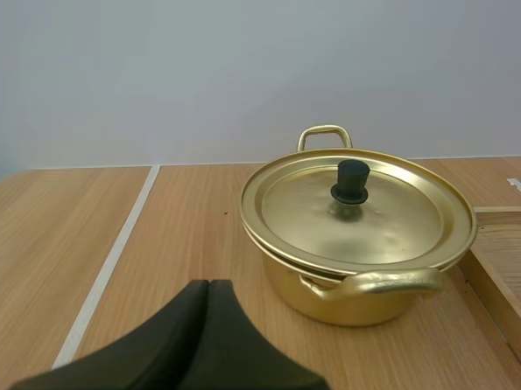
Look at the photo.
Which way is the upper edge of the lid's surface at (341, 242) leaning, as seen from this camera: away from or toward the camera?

Away.

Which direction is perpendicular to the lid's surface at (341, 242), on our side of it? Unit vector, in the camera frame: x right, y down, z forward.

x=-0.02, y=-0.86, z=-0.51

